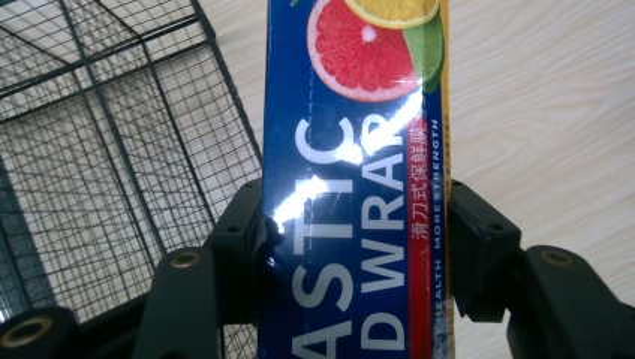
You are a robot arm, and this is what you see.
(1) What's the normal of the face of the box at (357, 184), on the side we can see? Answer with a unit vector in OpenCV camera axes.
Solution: (-0.09, -0.12, -0.99)
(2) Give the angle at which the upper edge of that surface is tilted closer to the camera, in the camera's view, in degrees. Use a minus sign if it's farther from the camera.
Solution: -6
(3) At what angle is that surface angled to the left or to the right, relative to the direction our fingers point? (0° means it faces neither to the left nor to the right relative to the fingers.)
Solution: 6° to the left.
